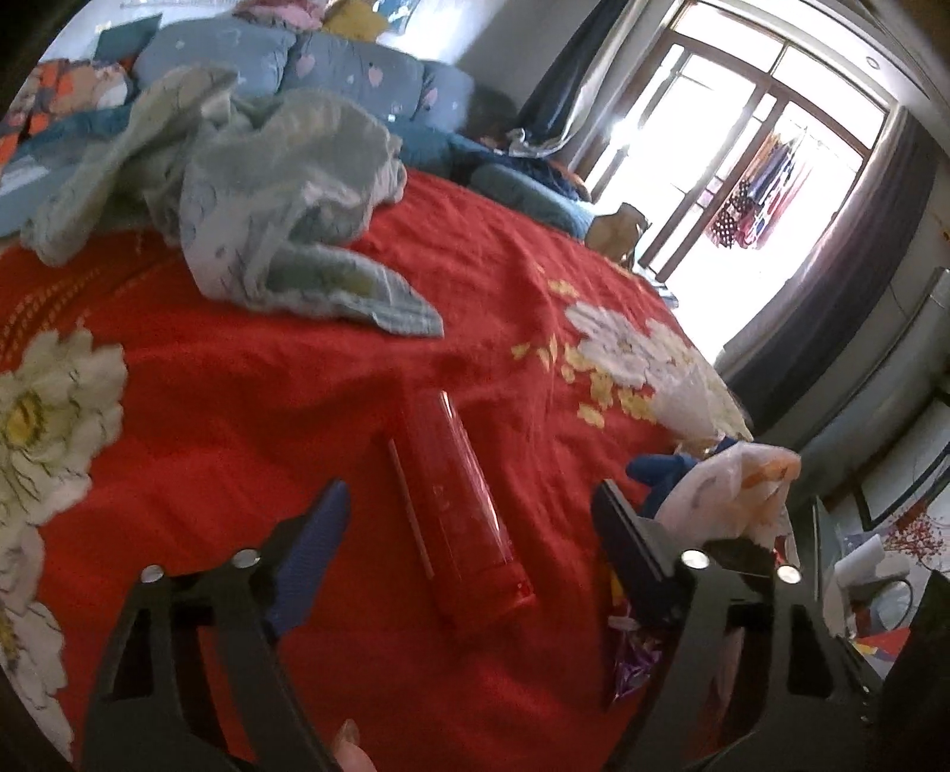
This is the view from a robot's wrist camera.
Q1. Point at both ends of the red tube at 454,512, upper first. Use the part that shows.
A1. 414,390 and 497,630

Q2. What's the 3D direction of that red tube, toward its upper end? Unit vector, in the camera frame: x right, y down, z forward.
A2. [-0.32, -0.73, 0.60]

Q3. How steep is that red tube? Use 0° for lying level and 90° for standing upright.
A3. 2°

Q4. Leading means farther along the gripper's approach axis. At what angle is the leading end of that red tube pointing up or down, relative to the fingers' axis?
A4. up by 35°

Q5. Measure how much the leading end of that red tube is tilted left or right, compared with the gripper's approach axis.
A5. left by 23°

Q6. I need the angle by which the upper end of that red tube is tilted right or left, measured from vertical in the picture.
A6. left by 19°

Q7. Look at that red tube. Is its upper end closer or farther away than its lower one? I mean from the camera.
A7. farther away

